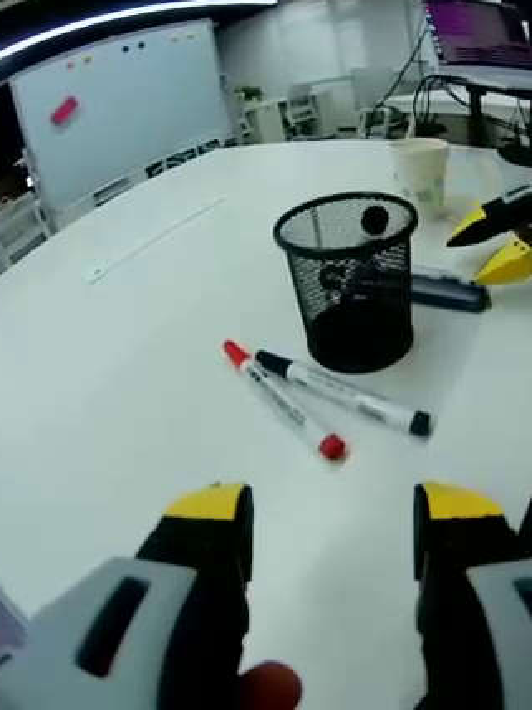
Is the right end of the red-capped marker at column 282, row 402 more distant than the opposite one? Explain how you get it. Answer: Ends: right column 342, row 458; left column 224, row 342
Axis, left to right (right, down, forward): x=0.53, y=0.49, z=-0.69
Result: no
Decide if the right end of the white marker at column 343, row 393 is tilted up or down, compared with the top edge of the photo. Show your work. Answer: Ends: right column 430, row 430; left column 256, row 354
Result: down
